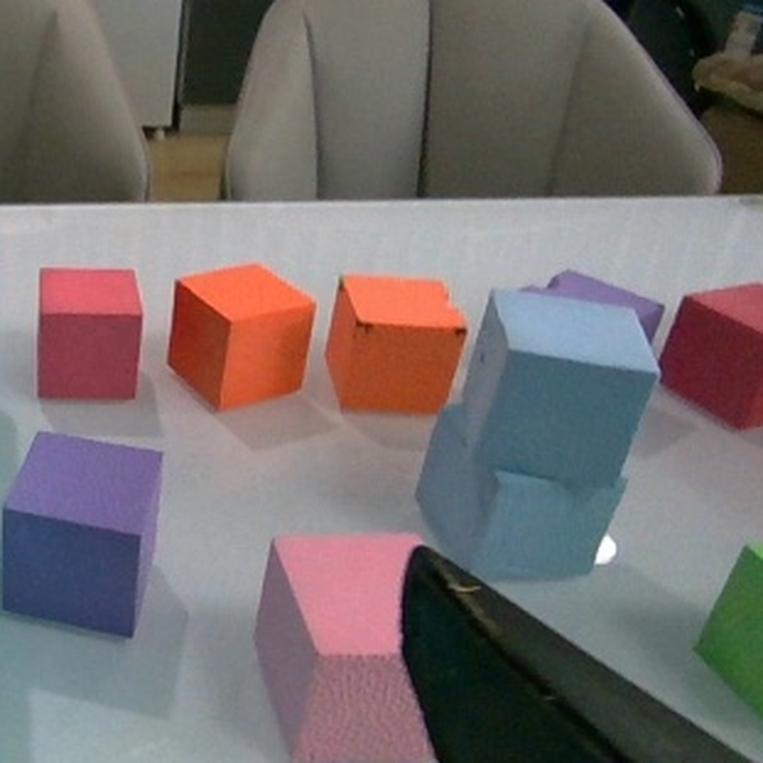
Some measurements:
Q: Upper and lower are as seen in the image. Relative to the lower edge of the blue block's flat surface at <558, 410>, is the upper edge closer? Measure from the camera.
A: Yep.
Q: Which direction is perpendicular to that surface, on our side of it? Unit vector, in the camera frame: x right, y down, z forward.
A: [-0.02, 0.51, -0.86]
